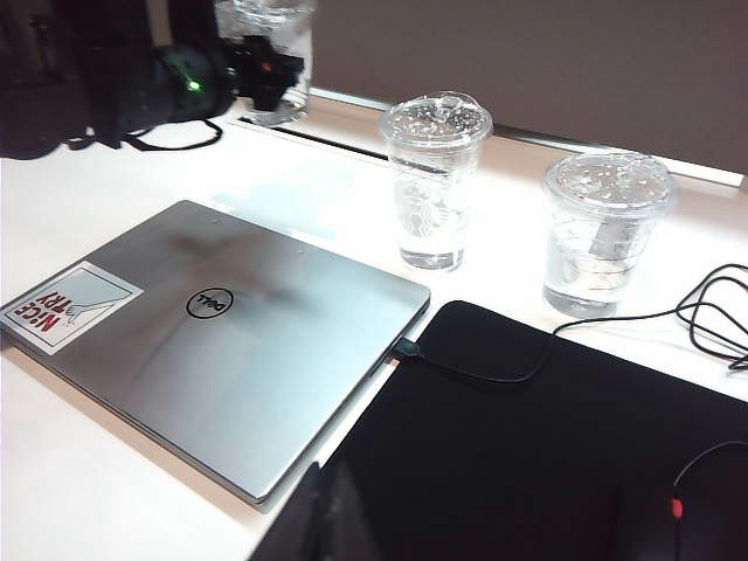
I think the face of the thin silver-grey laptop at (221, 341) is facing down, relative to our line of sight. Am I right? No.
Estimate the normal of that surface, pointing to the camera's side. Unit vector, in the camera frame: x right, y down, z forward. x=-0.04, y=-0.77, z=-0.64
